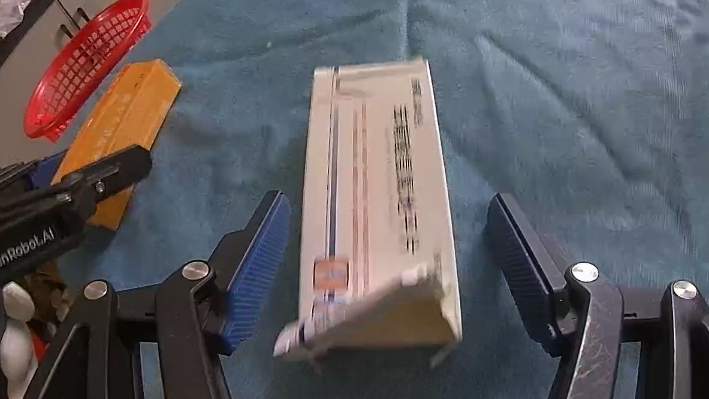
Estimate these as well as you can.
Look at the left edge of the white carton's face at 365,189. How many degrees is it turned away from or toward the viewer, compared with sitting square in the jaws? 11 degrees away
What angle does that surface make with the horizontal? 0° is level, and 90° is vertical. 2 degrees
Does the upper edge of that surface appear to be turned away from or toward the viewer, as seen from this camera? away
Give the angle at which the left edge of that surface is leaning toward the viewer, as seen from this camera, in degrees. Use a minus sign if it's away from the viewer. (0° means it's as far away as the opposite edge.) -15
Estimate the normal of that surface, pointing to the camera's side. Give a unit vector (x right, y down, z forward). x=-0.26, y=-0.39, z=-0.88
